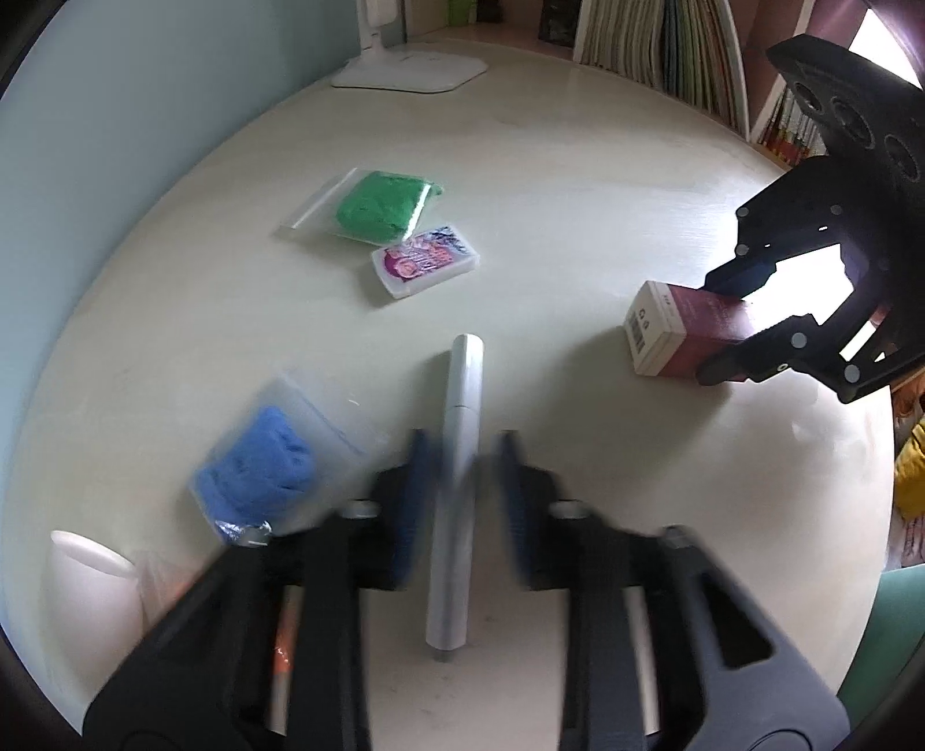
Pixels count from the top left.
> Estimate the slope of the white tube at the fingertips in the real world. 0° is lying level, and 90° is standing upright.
2 degrees
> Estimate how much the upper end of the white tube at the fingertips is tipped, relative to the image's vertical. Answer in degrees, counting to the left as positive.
-5
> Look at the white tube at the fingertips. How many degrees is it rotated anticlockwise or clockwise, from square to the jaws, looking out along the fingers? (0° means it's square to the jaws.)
6 degrees clockwise
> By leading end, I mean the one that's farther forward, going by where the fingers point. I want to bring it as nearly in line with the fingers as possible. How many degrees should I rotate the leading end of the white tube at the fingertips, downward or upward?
turn it 48 degrees down
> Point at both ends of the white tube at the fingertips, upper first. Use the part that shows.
(470, 334) and (442, 651)
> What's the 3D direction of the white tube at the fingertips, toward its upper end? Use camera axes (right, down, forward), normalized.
(0.08, -0.90, 0.42)
